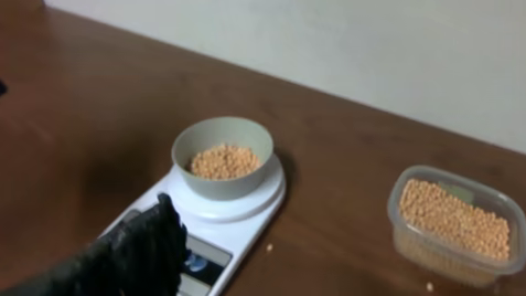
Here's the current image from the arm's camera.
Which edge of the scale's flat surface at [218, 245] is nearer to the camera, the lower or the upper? The lower edge
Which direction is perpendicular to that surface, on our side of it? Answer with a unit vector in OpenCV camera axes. x=-0.06, y=-0.69, z=-0.72
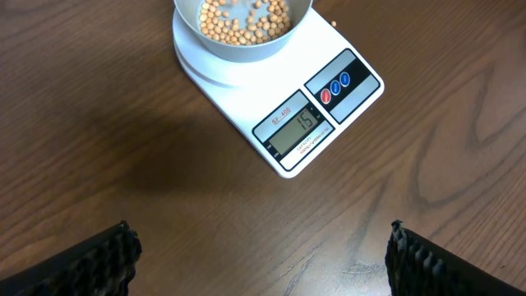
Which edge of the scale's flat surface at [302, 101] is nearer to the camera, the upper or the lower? The lower edge
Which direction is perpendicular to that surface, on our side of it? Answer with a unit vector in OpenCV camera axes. x=0.11, y=-0.14, z=-0.98
